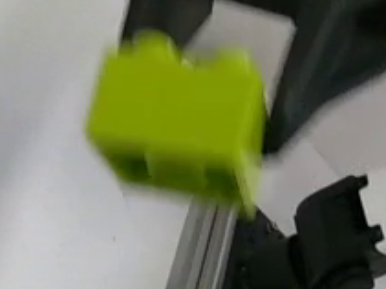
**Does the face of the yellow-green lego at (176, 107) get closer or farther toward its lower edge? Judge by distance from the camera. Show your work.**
Normal (right, down, forward): x=-0.13, y=-0.33, z=-0.94
Result: closer

